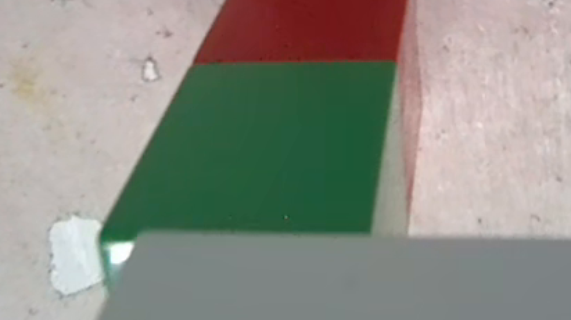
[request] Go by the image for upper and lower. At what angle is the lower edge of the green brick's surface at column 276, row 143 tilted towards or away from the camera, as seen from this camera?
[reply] towards the camera by 54°
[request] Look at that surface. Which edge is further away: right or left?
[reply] the left edge
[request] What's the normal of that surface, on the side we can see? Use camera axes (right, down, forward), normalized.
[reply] (-0.11, -0.79, -0.60)
